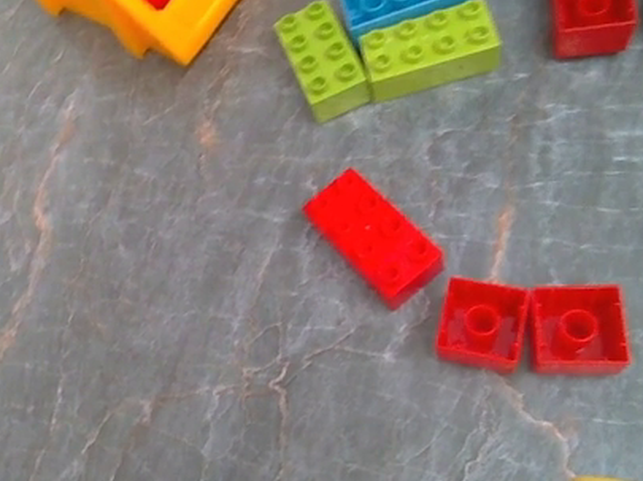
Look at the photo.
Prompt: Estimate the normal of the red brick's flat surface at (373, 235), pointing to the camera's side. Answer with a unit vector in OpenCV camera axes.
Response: (-0.23, -0.33, -0.92)

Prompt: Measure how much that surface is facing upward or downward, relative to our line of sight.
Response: 20 degrees upward

